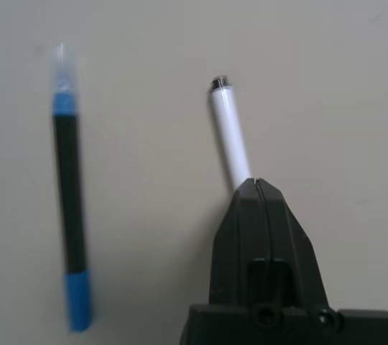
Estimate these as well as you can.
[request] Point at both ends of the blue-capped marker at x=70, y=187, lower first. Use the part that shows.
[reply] x=81, y=331 and x=59, y=45
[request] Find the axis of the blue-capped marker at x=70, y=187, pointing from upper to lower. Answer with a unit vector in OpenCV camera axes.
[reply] x=0.03, y=1.00, z=0.09
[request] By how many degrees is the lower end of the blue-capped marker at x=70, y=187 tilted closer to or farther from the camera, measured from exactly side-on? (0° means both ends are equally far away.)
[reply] farther by 8 deg
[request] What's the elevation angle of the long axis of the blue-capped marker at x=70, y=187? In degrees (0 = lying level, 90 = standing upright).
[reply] 0 deg
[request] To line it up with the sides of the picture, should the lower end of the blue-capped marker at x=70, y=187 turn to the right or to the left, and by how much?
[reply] turn it left by 4 deg
